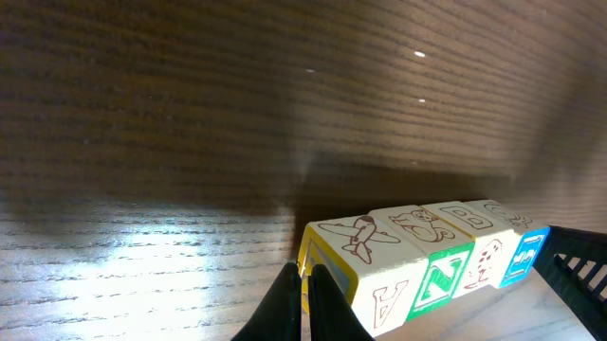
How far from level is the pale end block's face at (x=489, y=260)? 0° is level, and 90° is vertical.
5 degrees
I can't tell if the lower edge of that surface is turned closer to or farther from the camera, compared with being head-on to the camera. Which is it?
Farther
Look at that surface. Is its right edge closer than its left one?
No
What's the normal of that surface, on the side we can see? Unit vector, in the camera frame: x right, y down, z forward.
(0.49, 0.31, -0.81)
